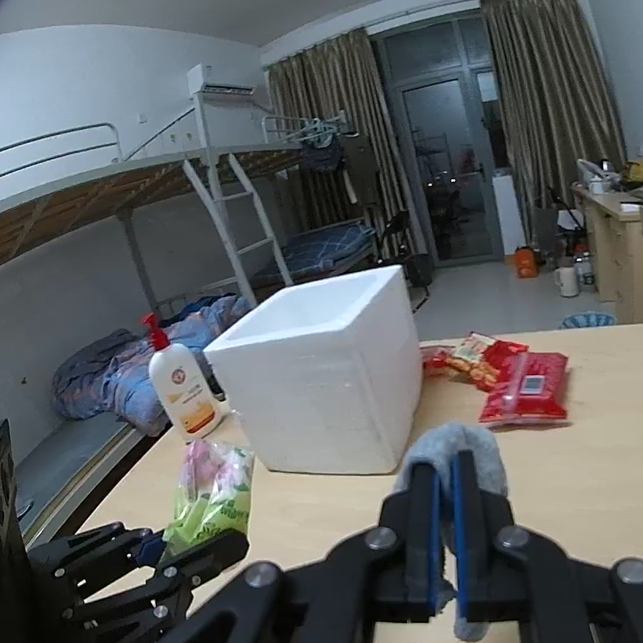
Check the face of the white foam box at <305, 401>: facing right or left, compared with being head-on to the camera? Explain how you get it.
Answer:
Normal (right, down, forward): (-0.41, 0.41, -0.82)
Result: left
